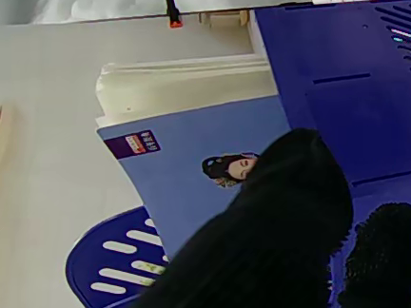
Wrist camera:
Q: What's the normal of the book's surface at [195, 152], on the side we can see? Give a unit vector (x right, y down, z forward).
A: x=0.09, y=0.78, z=-0.62
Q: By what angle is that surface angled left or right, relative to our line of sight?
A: 8° right
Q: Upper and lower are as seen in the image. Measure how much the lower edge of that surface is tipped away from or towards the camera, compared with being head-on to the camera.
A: 51° away from the camera
